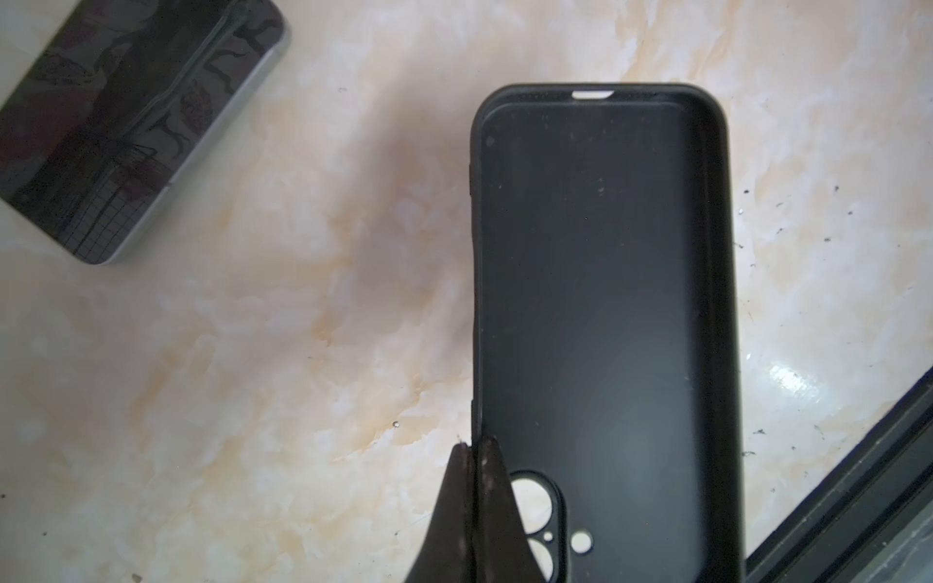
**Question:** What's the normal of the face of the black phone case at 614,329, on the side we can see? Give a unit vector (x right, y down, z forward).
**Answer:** x=-0.02, y=0.02, z=-1.00

